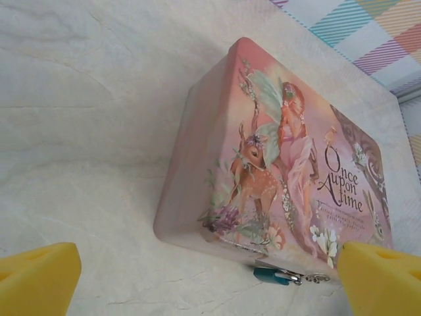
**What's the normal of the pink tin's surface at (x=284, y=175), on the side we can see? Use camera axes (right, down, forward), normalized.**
(0.58, -0.27, -0.77)

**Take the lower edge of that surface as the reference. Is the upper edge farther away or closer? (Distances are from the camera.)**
Farther away.

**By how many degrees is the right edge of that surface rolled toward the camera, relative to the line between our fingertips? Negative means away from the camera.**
-35

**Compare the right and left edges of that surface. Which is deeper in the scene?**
Right.

